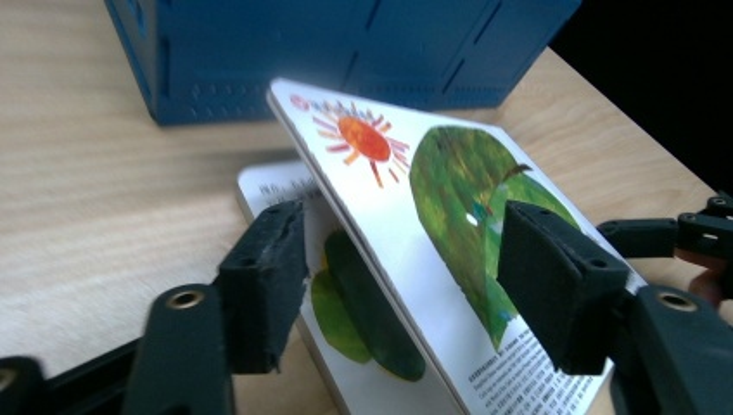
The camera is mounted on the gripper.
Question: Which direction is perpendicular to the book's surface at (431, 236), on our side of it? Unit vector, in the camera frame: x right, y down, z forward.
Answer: [0.52, -0.57, -0.64]

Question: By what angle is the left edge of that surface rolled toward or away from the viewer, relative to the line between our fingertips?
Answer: 31 degrees toward

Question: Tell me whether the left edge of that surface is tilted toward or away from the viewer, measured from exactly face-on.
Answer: Toward

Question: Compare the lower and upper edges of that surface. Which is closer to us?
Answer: Lower

